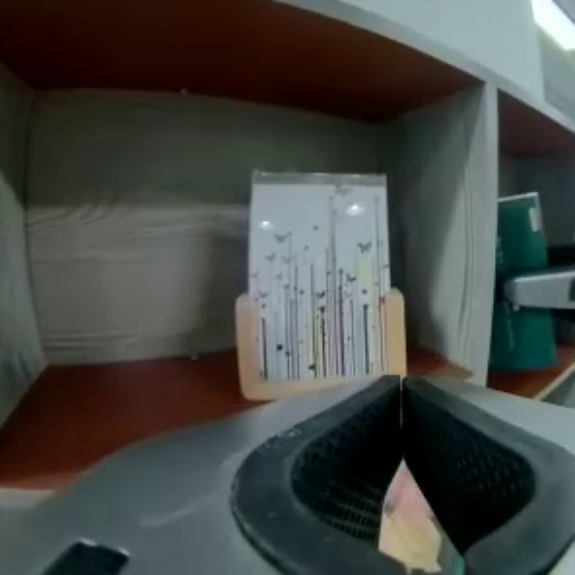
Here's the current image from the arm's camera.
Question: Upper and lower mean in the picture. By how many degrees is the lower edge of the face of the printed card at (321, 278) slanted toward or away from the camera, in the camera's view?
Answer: Toward by 3 degrees.

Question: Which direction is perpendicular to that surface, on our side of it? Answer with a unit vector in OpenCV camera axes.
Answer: (-0.10, -0.02, -0.99)

